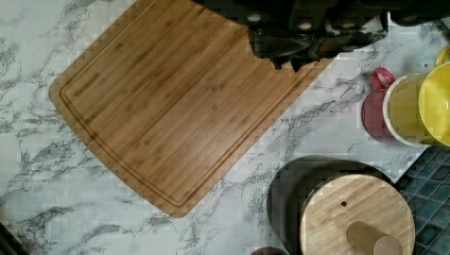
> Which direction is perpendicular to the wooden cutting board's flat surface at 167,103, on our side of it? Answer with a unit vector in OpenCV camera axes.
(0.04, -0.02, -1.00)
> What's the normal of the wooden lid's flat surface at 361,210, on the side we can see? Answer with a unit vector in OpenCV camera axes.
(0.08, -0.09, -0.99)
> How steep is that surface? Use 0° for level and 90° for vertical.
5 degrees
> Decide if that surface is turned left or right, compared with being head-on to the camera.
right
